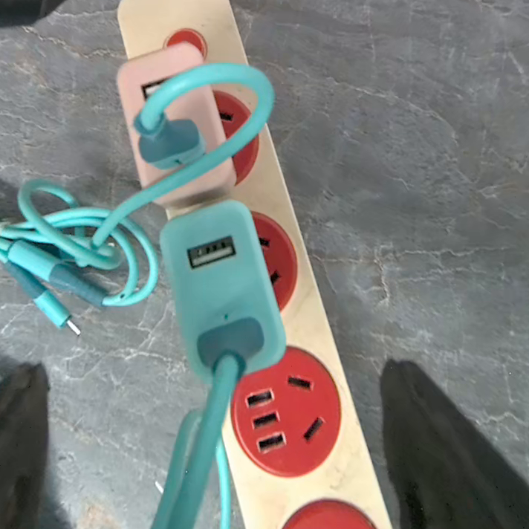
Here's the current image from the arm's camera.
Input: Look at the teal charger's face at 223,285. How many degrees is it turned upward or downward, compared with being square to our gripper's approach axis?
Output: 43 degrees up
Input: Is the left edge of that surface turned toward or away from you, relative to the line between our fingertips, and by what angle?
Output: 2 degrees away
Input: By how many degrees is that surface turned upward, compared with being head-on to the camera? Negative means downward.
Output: -2
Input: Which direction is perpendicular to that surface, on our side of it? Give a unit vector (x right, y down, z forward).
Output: [0.06, 0.01, -1.00]
